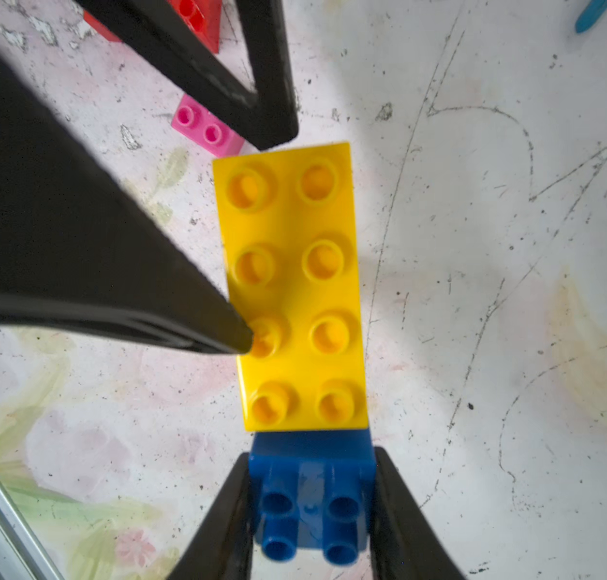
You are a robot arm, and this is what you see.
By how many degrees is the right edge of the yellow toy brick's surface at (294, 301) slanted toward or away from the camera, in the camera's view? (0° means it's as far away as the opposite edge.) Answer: 5° toward the camera
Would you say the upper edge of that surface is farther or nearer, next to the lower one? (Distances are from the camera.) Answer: Nearer
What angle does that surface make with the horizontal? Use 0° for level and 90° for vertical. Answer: 1°
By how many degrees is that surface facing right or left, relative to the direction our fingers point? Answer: 3° left
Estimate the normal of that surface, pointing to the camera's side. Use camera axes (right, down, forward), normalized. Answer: [-0.07, 0.18, -0.98]
